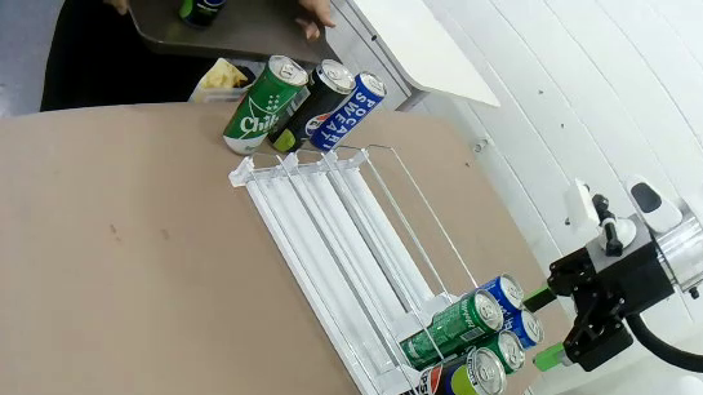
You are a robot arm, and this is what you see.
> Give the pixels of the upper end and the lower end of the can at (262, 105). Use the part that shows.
(293, 61) and (233, 150)
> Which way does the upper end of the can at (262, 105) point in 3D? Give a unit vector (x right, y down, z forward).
[0.57, -0.58, -0.59]
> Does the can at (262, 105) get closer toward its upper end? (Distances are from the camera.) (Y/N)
Y
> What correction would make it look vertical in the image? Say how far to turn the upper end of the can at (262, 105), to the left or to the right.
Turn it left by 34°
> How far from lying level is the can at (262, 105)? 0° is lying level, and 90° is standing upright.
87°
